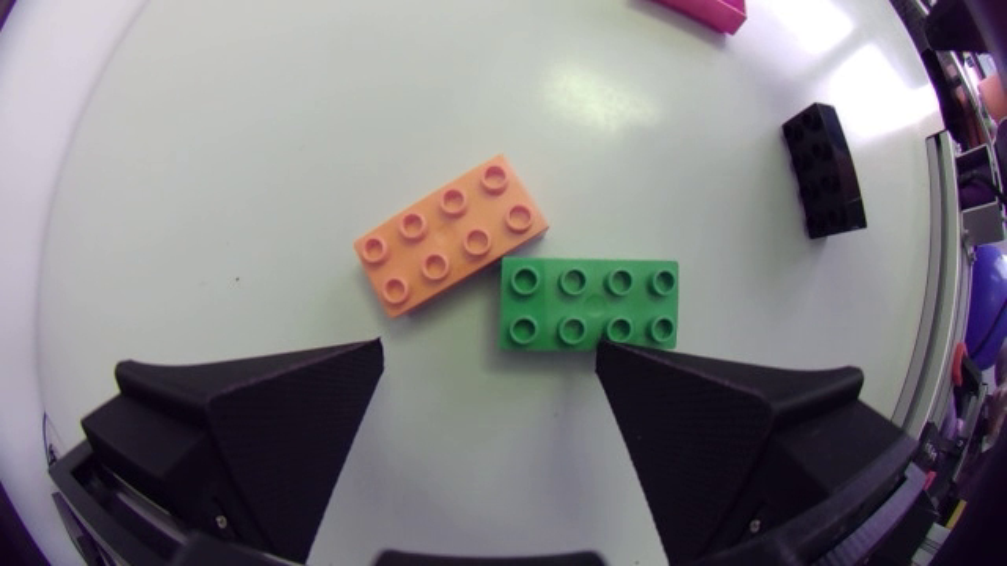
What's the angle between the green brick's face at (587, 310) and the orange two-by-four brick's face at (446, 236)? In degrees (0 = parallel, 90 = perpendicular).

2 deg

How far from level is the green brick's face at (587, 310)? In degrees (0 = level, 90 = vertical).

1 deg

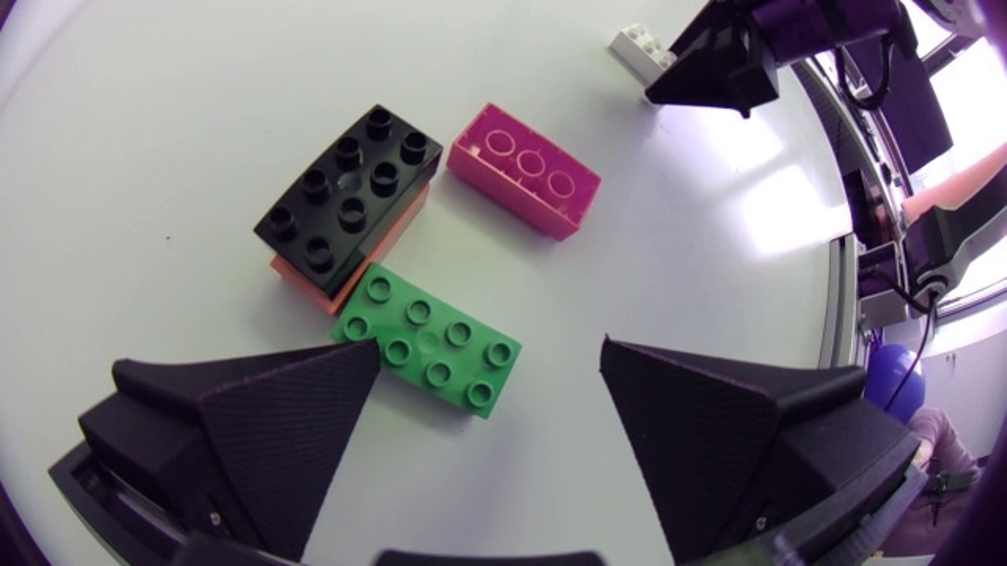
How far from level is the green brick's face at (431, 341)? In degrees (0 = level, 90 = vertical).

5 deg

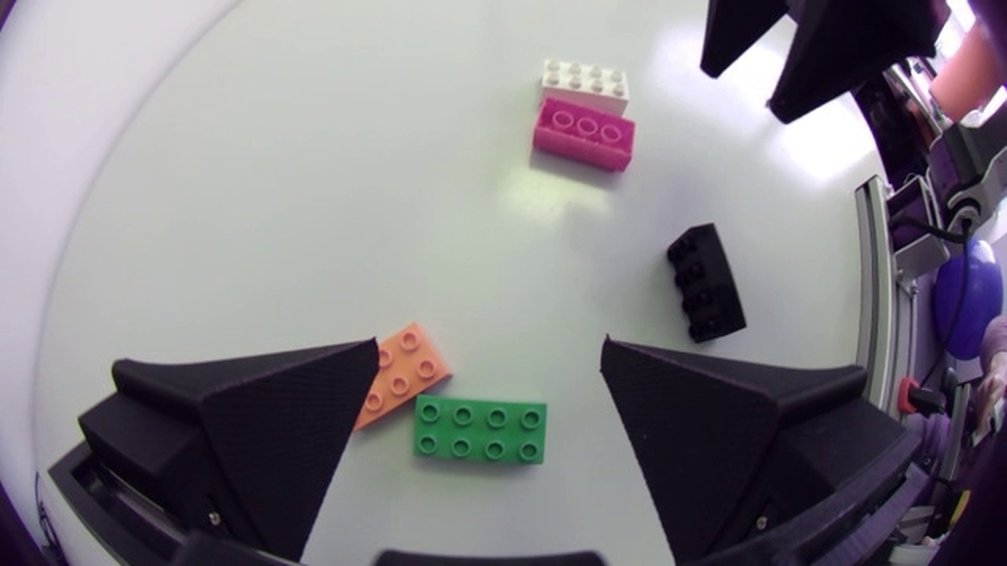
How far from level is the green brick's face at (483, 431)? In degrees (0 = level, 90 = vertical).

1 deg

